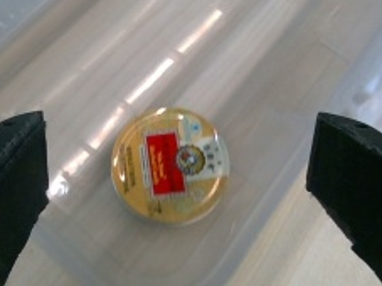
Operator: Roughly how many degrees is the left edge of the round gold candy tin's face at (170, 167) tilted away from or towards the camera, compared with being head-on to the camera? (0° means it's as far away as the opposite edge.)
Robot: Towards by 2°
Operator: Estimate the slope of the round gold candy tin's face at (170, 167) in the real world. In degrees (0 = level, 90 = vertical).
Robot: 3°
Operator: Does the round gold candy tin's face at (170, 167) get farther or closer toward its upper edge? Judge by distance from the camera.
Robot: Farther
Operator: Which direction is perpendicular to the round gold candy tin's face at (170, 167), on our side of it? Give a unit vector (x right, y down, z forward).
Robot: [0.09, -0.25, -0.96]
